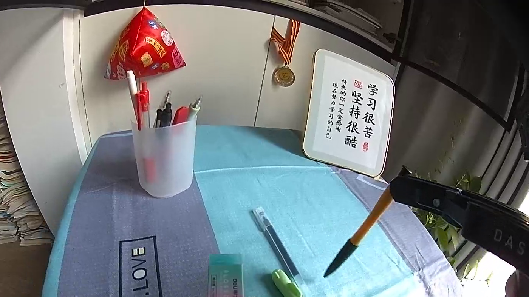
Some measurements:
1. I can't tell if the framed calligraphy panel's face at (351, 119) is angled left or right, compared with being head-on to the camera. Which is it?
right
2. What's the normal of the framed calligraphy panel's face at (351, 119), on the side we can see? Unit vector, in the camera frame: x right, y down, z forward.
[0.13, 0.01, -0.99]
